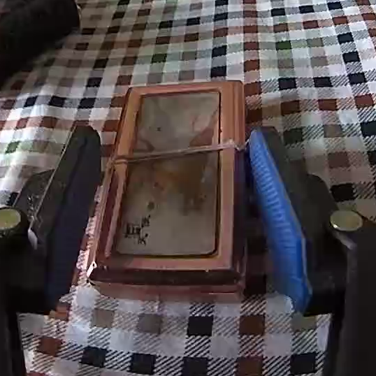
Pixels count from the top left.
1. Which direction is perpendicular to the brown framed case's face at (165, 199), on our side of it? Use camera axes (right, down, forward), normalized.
(-0.20, -0.46, -0.87)
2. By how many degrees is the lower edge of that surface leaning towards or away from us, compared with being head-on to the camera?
27 degrees towards us
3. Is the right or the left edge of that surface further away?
The left edge
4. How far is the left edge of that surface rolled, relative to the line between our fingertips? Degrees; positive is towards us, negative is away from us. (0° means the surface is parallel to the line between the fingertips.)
-13
